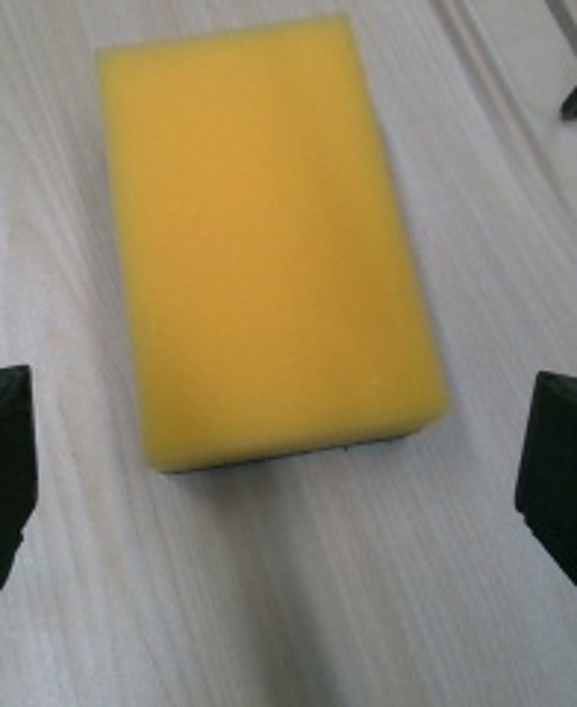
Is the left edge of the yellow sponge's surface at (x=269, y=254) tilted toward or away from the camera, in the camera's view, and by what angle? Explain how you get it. Normal (right, down, forward): x=0.08, y=-0.24, z=-0.97
Result: 3° toward the camera
